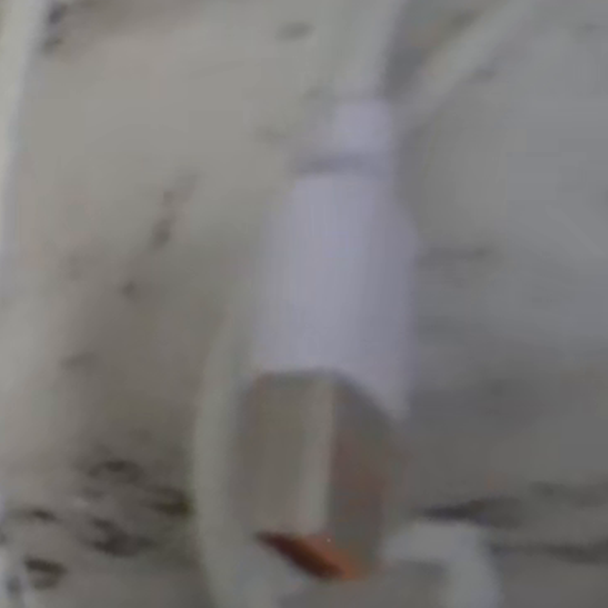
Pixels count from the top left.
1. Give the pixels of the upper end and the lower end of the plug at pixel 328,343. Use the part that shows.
354,99 and 304,577
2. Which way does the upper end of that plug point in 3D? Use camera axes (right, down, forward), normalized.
[0.04, -0.90, 0.44]
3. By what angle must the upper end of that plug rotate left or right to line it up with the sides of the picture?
Turn it 6° left
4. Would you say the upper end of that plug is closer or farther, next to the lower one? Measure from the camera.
Farther
